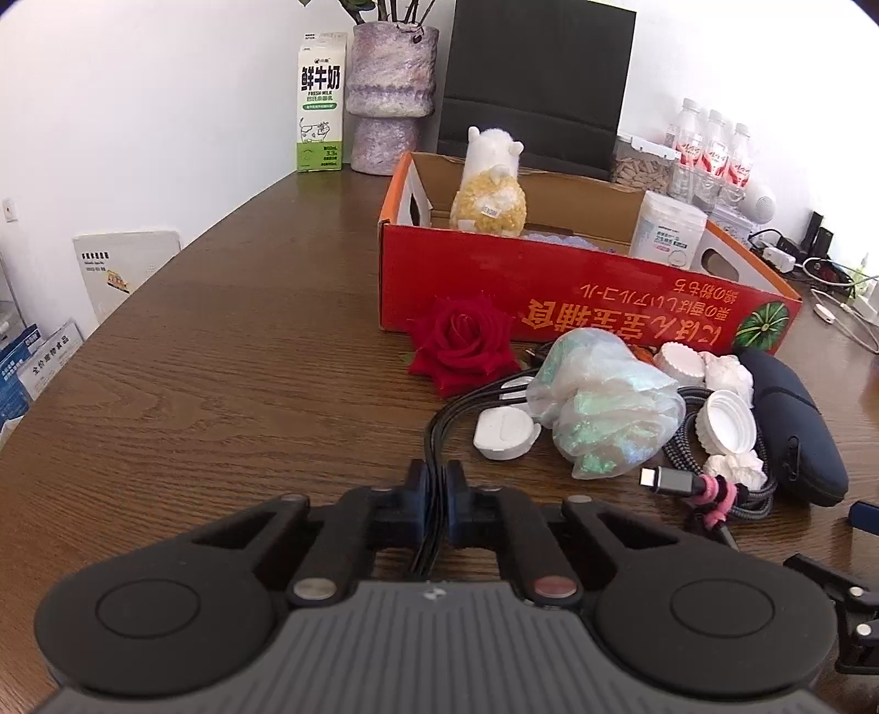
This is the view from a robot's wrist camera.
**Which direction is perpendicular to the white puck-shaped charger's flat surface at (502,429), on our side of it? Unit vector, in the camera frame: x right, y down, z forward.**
[-0.05, -0.78, -0.63]

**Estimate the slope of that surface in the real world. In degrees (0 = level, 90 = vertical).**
8°

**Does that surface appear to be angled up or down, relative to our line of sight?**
up

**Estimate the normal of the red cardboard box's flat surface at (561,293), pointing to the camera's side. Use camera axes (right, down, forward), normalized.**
[0.00, 0.66, -0.75]

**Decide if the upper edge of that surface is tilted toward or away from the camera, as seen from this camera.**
toward

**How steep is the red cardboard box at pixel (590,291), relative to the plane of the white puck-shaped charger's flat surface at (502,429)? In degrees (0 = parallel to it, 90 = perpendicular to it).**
9°

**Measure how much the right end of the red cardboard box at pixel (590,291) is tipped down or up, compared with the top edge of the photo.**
down by 9°

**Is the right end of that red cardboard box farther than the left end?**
yep

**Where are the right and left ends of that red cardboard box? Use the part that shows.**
(796,333) and (377,268)

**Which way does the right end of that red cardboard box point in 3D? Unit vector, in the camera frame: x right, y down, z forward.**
[0.99, 0.08, 0.08]

